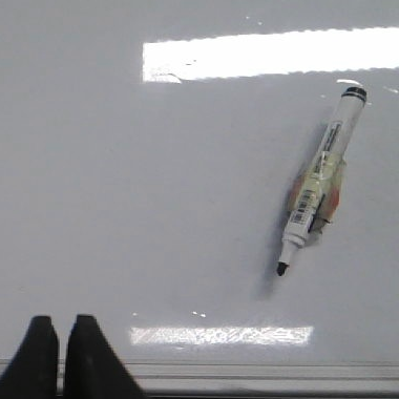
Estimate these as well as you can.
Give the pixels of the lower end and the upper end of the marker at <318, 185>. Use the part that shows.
<281, 276> and <358, 87>
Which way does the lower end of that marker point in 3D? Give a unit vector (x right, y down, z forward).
(-0.38, 0.83, -0.41)
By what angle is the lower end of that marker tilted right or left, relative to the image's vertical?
left by 22 deg
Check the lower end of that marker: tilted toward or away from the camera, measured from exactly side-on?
toward
